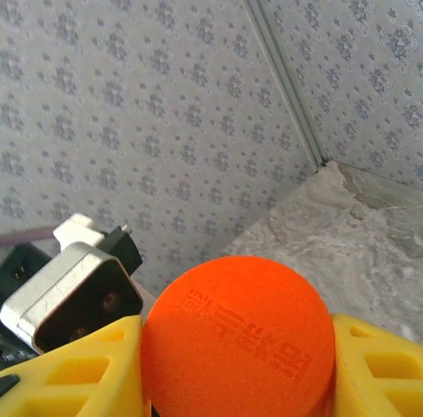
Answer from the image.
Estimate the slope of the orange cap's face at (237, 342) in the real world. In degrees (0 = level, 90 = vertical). 26°
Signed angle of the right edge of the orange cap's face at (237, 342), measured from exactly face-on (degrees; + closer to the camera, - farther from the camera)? 4
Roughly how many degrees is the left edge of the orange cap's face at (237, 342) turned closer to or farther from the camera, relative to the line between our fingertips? 3° farther from the camera
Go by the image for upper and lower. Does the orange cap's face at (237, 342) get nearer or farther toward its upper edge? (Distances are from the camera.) farther
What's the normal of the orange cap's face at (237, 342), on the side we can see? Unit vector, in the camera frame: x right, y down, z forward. x=-0.12, y=-0.63, z=-0.76
